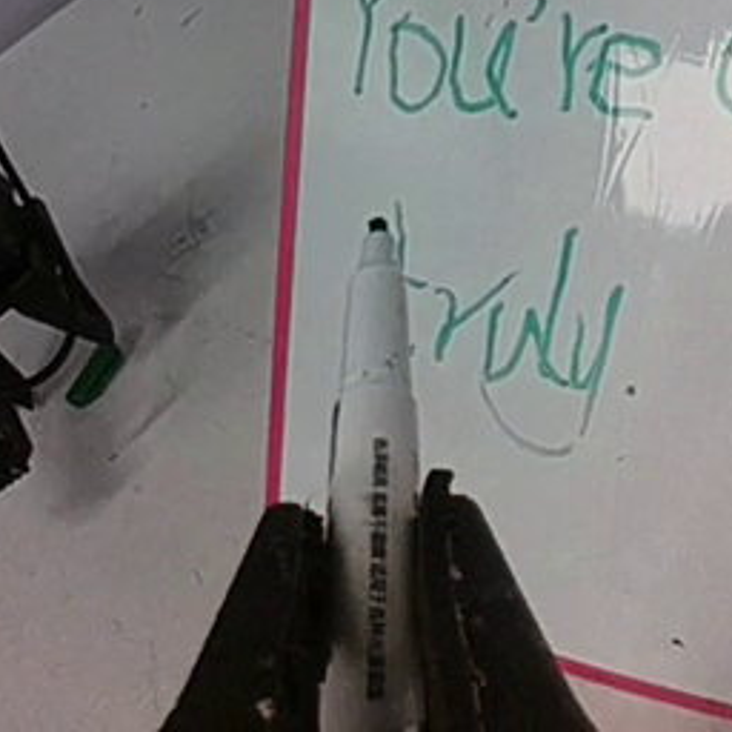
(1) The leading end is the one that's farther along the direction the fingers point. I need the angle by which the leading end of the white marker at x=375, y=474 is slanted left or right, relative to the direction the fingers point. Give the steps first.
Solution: Ends: upper x=378, y=218; lower x=371, y=731
Axis, lower to upper (right, down, forward): x=0.02, y=-0.65, z=0.76
Fingers: x=0.00, y=-0.71, z=0.70
Result: 1 deg right
